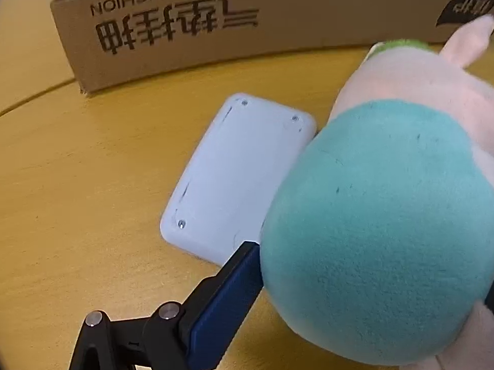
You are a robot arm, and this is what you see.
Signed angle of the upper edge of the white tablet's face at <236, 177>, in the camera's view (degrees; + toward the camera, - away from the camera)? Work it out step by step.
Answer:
Normal (right, down, forward): [-0.10, -0.48, -0.87]
Result: -30
